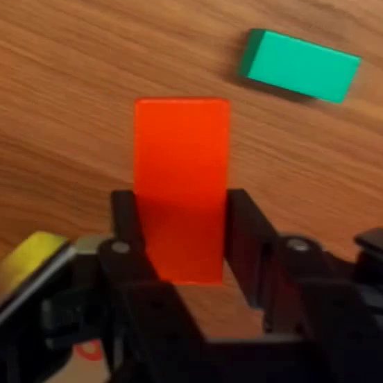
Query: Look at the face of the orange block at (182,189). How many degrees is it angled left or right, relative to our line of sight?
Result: 2 degrees right
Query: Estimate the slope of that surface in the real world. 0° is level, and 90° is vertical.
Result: 13 degrees
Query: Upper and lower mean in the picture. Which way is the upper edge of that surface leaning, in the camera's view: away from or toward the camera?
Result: Toward
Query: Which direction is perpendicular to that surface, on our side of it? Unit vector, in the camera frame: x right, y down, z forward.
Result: [0.06, 0.16, -0.99]
